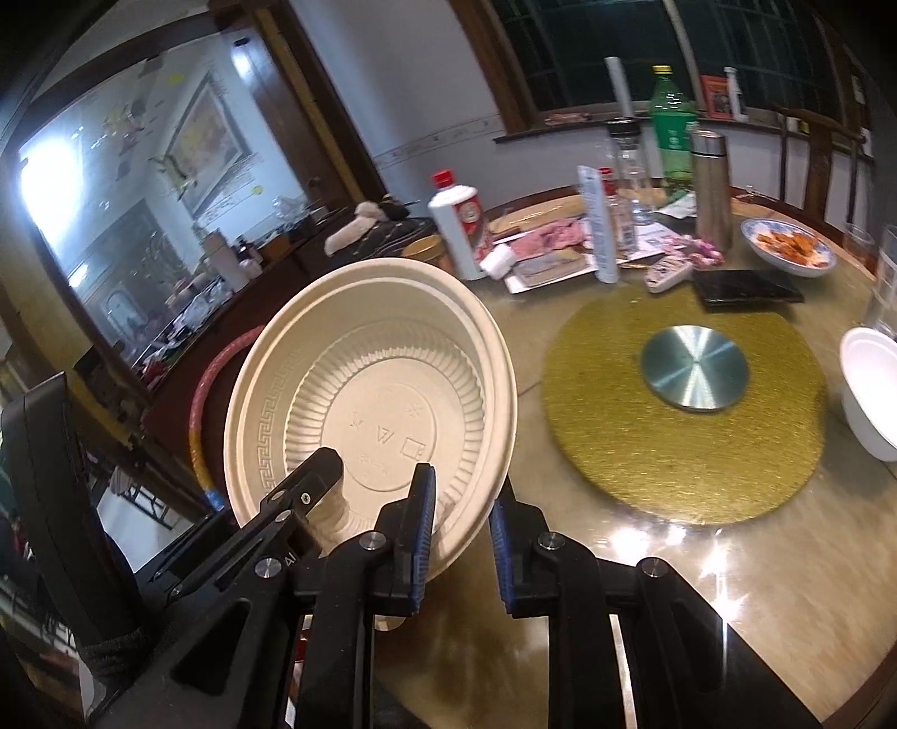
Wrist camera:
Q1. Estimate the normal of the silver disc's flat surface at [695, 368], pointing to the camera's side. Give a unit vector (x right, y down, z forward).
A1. (-0.37, -0.69, -0.63)

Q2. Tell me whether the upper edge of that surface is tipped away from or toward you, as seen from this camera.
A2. Away.

